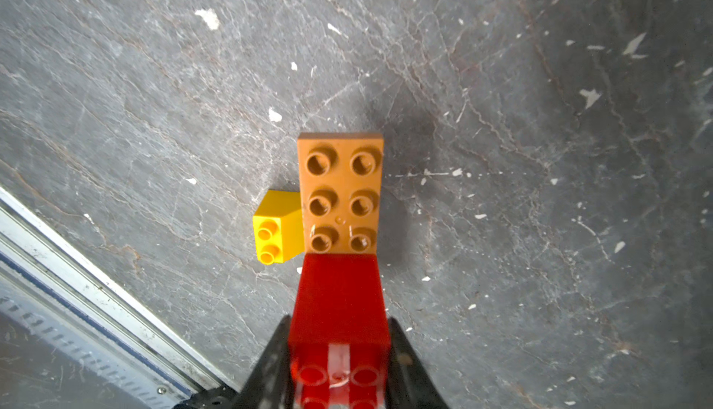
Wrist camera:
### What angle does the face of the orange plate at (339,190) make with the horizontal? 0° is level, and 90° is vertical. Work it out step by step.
Normal (right, down, forward): [0.03, 0.45, -0.89]
Up: [0.01, 0.53, -0.85]
Result: 5 degrees.

